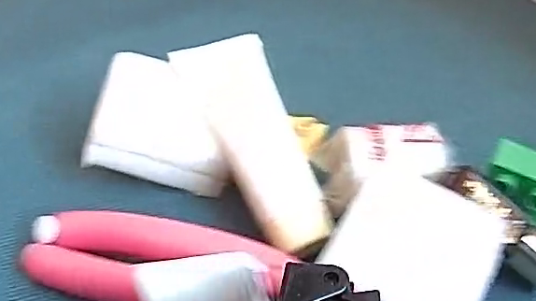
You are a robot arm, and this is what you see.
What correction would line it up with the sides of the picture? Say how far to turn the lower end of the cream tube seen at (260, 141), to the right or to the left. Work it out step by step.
Ends: lower (307, 250); upper (214, 32)
Result: Turn it 23 deg left
